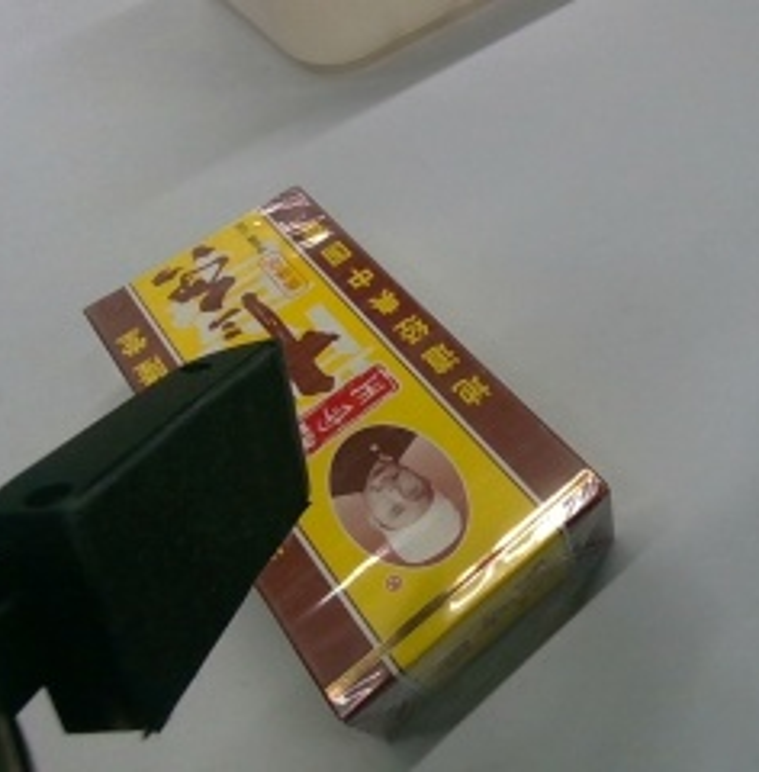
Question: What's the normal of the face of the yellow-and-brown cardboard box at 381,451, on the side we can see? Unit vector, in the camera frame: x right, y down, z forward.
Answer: [-0.31, -0.54, -0.79]

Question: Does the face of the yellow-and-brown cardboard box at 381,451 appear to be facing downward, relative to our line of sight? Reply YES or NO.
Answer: NO

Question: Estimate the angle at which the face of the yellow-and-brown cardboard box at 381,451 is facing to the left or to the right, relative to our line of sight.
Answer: 20° to the left.

